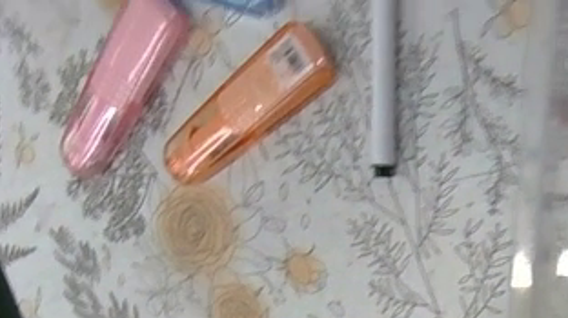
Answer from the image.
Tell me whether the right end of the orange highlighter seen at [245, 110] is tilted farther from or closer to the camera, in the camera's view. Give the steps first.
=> Ends: right [321, 45]; left [171, 174]
Axis, left to right (right, down, forward): x=0.74, y=-0.58, z=-0.34
Result: closer to the camera
